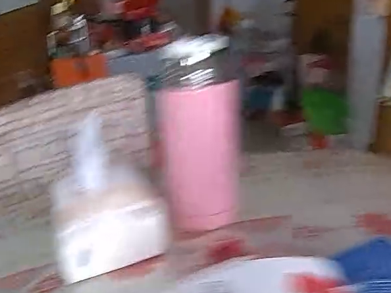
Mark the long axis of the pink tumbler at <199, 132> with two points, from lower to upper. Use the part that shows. <204, 230> and <198, 36>
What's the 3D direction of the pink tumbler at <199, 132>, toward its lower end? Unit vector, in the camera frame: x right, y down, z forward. x=0.06, y=0.98, z=0.21
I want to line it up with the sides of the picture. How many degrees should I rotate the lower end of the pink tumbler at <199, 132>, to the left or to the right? turn it left by 2 degrees
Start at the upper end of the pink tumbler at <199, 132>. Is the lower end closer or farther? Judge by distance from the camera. farther
